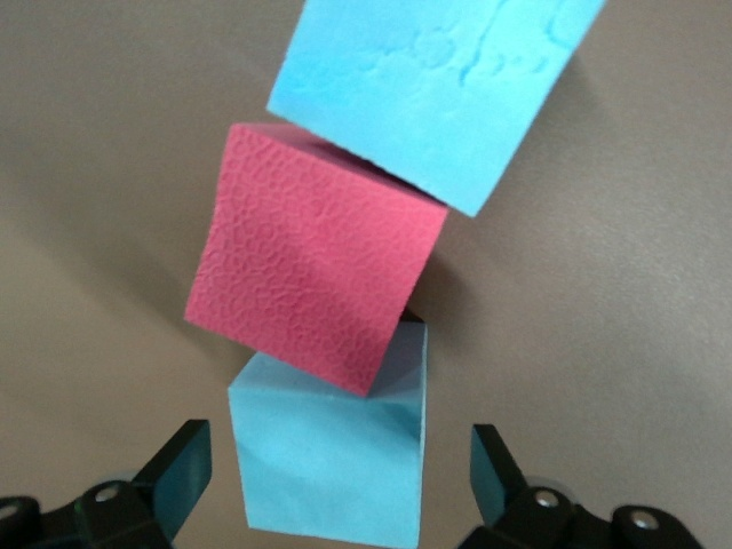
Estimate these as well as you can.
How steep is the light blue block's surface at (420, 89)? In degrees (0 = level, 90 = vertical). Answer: 1 deg.
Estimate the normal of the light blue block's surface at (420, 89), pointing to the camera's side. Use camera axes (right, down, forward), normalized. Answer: x=-0.16, y=0.31, z=-0.94
